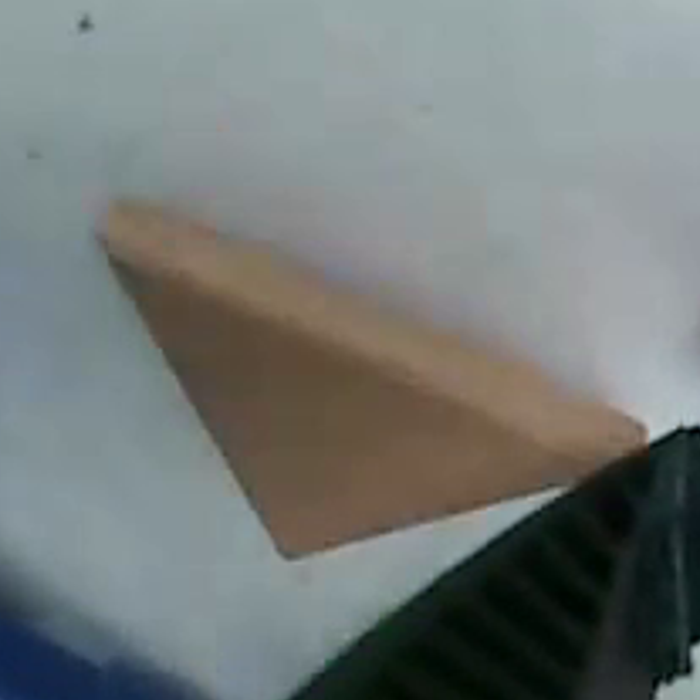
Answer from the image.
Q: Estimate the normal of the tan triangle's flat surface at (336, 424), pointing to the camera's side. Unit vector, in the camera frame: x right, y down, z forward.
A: (-0.38, 0.51, -0.77)
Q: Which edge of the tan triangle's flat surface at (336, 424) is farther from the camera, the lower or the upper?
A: Lower
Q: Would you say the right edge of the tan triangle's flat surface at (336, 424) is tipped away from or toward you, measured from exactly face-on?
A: Toward
